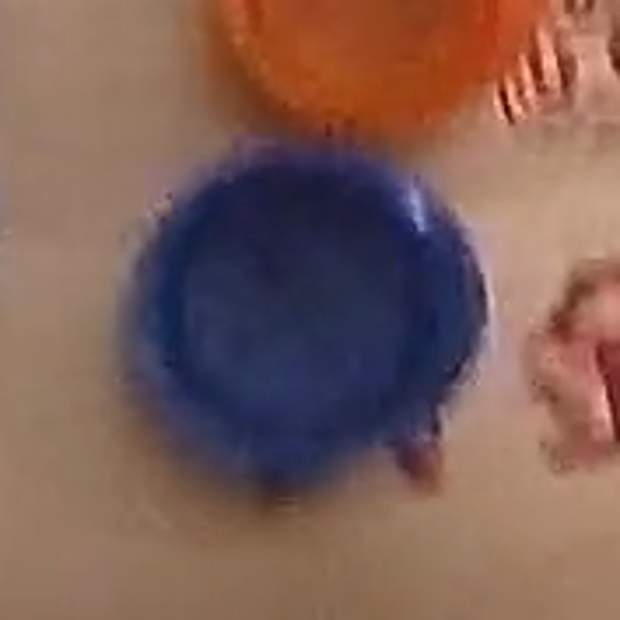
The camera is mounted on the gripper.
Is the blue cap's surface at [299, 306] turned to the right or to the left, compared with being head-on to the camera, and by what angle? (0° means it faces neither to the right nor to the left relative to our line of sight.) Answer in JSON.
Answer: {"direction": "right", "degrees": 9}
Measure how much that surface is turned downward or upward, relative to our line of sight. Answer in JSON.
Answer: {"direction": "down", "degrees": 8}
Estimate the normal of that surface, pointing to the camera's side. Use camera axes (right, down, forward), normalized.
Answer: [0.16, 0.14, -0.98]
